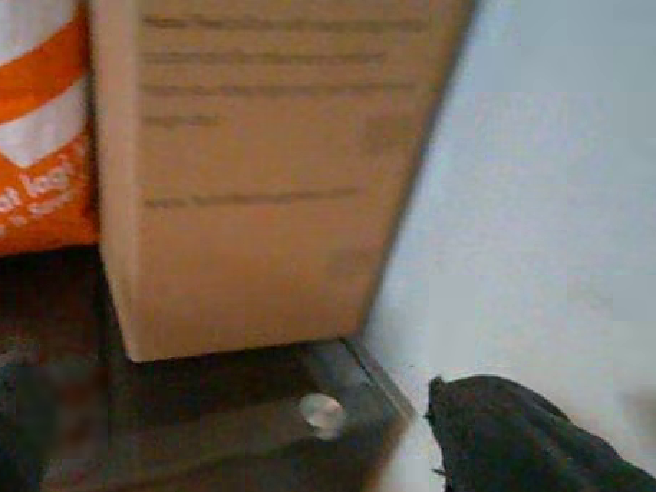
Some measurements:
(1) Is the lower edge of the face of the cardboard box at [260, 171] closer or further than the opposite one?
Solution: further
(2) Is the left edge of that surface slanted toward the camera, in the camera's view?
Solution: yes
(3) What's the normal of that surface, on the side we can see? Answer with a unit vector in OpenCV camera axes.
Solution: [0.40, 0.54, -0.74]
